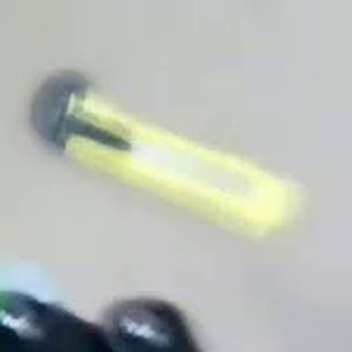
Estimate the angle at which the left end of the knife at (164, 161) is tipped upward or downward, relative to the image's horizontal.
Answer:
Upward by 25 degrees
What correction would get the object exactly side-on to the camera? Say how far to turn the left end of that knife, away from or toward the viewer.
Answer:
Turn it toward the viewer by 3 degrees
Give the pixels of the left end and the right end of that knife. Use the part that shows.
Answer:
(31, 100) and (295, 221)
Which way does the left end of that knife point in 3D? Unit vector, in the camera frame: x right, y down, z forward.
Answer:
x=-0.91, y=-0.42, z=0.03
